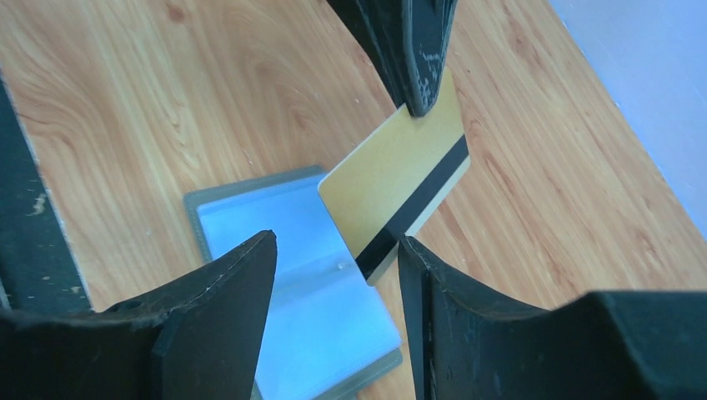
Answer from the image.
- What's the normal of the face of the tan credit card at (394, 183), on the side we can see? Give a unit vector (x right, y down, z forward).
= (0.69, 0.16, -0.71)
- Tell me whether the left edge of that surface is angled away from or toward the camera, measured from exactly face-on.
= toward
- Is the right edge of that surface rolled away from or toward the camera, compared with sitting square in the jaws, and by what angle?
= away by 44 deg
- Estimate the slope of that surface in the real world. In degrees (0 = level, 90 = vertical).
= 33 deg
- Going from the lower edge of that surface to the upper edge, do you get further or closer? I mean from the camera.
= closer
